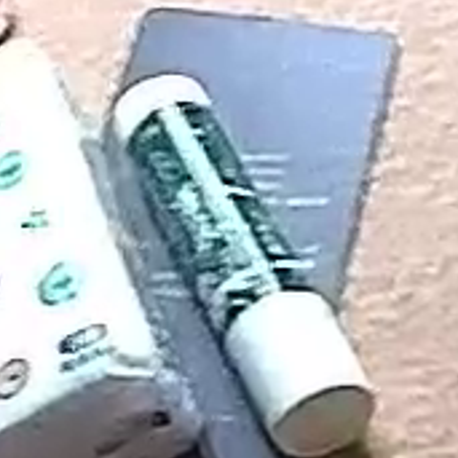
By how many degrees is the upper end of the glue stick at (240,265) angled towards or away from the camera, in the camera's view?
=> away from the camera by 41 degrees
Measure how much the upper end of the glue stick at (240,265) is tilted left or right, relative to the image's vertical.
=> left by 29 degrees
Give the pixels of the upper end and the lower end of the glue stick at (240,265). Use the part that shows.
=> (137,81) and (341,450)
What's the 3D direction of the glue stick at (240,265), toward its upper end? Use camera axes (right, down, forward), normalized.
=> (-0.37, -0.65, 0.66)
